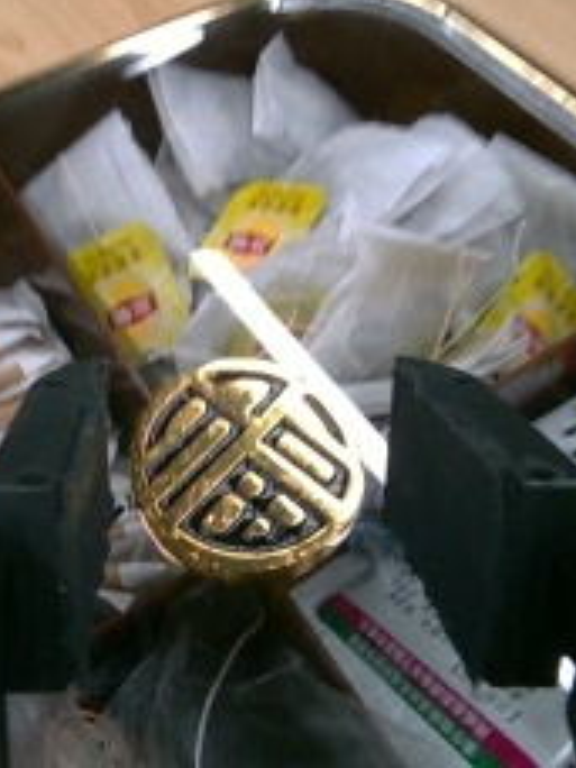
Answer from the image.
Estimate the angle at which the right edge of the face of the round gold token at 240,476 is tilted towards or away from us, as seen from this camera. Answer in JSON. {"direction": "none", "degrees": 0}
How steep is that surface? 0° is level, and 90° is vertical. 2°
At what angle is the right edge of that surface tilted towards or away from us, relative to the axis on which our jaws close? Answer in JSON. {"direction": "towards", "degrees": 4}
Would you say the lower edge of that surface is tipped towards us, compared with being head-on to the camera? yes
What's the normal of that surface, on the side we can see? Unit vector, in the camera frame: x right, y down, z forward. (0.06, -0.51, -0.86)
